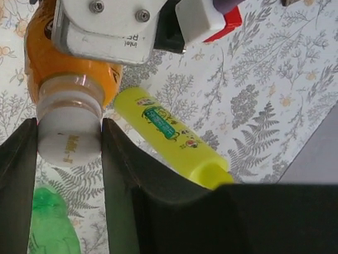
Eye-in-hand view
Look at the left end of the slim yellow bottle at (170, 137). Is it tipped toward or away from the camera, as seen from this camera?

away

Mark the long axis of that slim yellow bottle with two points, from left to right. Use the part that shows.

(121, 91) and (226, 188)

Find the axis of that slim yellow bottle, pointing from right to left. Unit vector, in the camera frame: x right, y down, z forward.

x=-0.53, y=-0.48, z=0.69

